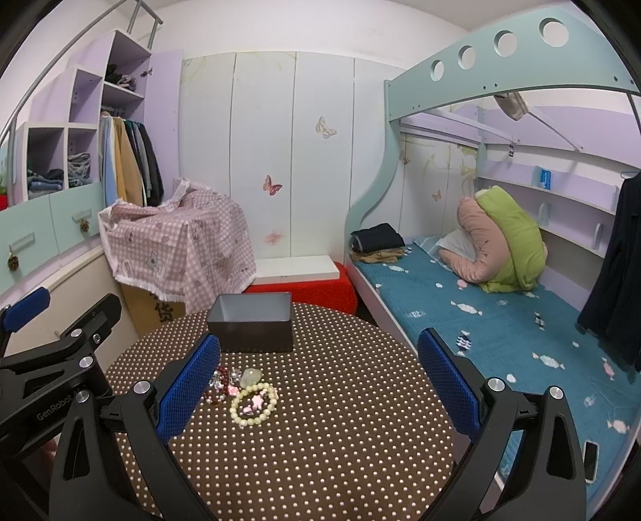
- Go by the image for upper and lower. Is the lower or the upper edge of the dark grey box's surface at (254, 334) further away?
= Lower
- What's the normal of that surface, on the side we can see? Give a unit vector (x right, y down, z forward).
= (0.10, 0.36, -0.93)
